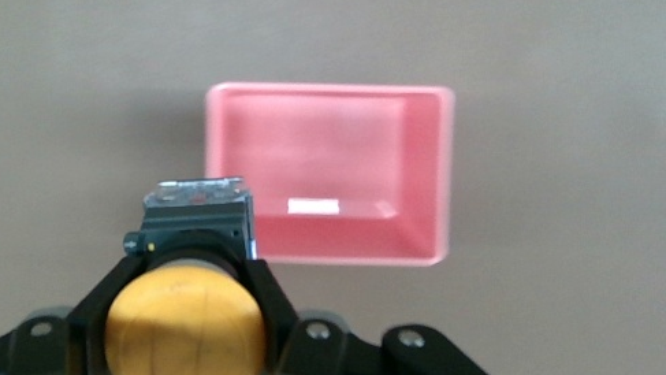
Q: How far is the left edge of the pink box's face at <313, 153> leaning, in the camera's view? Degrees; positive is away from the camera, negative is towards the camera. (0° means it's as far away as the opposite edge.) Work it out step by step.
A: Normal (right, down, forward): [0.17, 0.23, -0.96]
Result: -8
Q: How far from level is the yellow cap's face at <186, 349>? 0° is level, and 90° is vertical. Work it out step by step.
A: Normal (right, down, forward): [0.19, 0.25, -0.95]
Up: [0.16, 0.21, -0.96]
Result: 3 degrees
